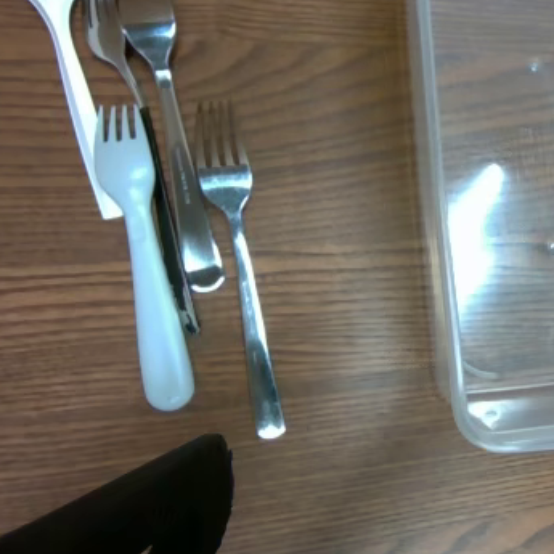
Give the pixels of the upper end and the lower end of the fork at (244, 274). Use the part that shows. (214, 103) and (273, 437)
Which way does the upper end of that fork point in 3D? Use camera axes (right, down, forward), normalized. (-0.17, -0.98, 0.10)
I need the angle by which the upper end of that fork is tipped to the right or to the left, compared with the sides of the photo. 10 deg to the left
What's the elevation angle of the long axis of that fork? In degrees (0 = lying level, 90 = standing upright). 2 deg
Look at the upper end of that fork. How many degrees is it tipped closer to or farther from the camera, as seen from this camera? 7 deg farther from the camera
